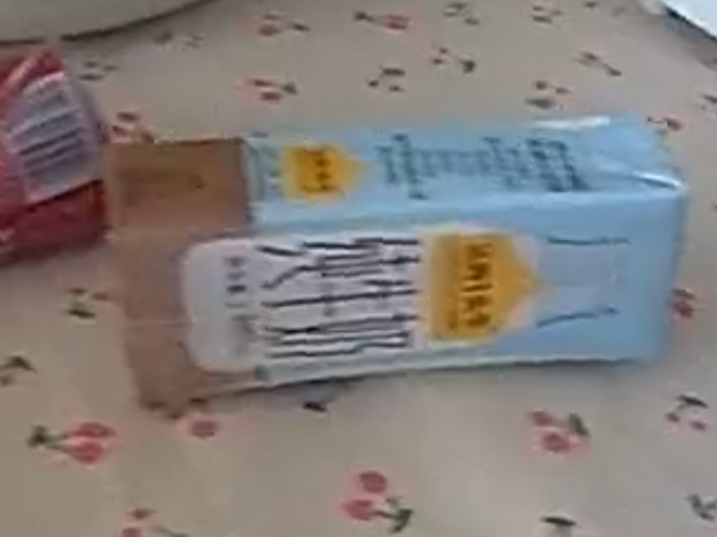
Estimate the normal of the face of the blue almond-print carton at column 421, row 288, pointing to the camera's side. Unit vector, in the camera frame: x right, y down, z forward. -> (0.16, 0.57, -0.81)
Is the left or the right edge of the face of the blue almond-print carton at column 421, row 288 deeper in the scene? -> right
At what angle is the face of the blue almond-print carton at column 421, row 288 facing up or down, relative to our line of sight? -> 36 degrees down
